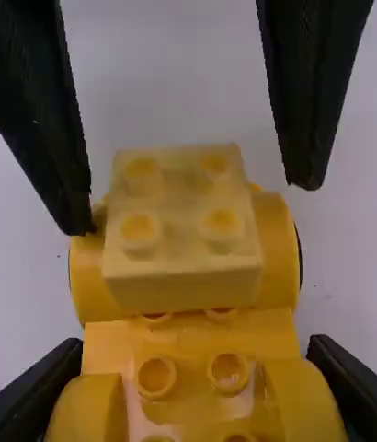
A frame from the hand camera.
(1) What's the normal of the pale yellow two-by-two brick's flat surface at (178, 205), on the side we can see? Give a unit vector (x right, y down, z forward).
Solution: x=-0.04, y=-0.48, z=-0.88
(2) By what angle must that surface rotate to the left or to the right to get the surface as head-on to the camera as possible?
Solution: turn it right by 4°
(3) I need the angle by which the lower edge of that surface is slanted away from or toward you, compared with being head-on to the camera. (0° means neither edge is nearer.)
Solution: toward by 31°
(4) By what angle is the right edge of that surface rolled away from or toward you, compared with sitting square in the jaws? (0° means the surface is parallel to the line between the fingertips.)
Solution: 0°
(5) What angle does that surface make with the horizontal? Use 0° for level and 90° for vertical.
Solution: 4°
